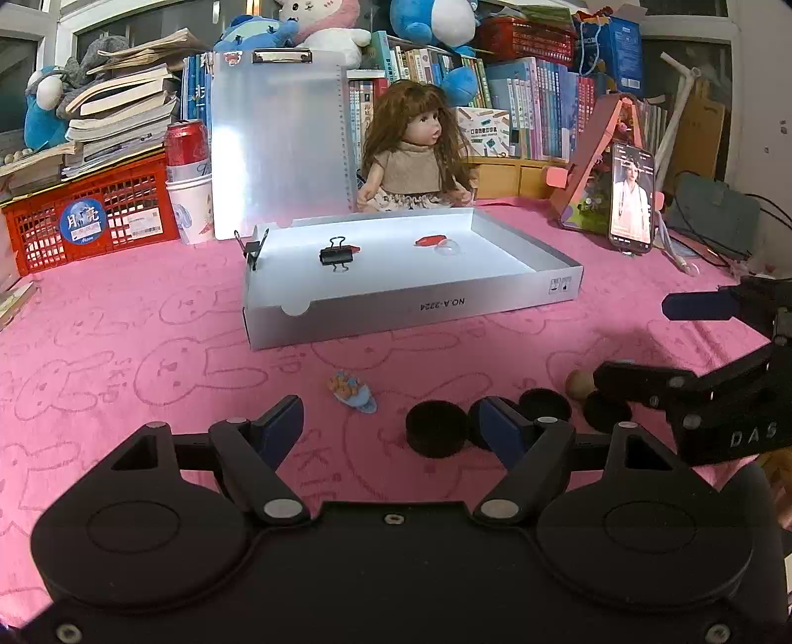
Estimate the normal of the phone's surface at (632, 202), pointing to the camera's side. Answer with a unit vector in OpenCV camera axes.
(-0.18, 0.09, -0.98)
